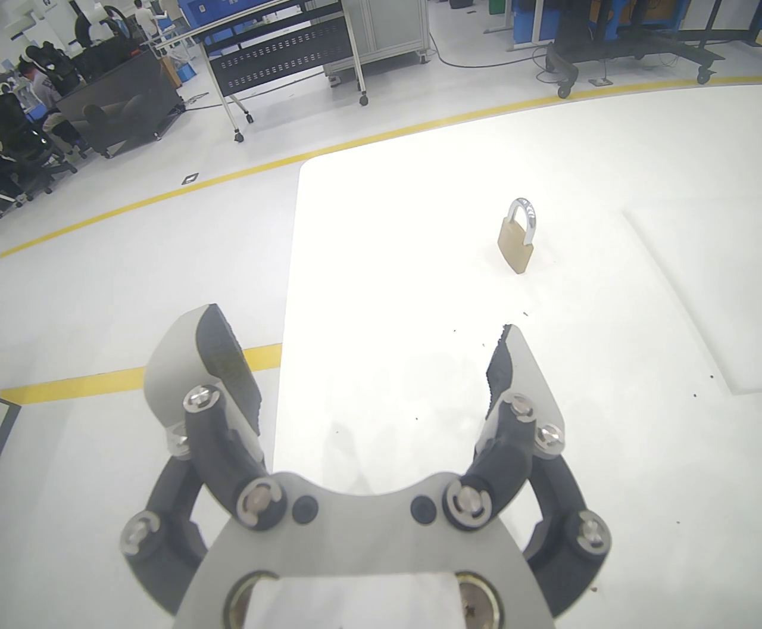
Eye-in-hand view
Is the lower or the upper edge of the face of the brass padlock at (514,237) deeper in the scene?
lower
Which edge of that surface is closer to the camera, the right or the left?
right
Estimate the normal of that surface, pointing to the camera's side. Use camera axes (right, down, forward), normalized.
x=-0.96, y=0.27, z=-0.10
